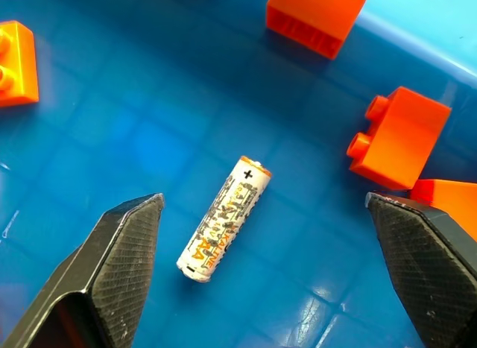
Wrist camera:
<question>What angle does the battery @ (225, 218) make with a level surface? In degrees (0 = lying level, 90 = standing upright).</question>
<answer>1 degree</answer>
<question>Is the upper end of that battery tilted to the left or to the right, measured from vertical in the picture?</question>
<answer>to the right</answer>
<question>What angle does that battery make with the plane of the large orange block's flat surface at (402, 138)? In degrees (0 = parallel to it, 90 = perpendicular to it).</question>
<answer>5 degrees</answer>
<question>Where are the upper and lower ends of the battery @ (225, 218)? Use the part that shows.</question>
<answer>(259, 163) and (188, 277)</answer>
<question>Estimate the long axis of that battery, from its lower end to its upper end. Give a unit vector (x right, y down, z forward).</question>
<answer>(0.53, -0.85, 0.04)</answer>
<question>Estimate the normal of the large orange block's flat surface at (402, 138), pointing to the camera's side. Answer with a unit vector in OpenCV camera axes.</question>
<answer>(-0.10, -0.02, -1.00)</answer>
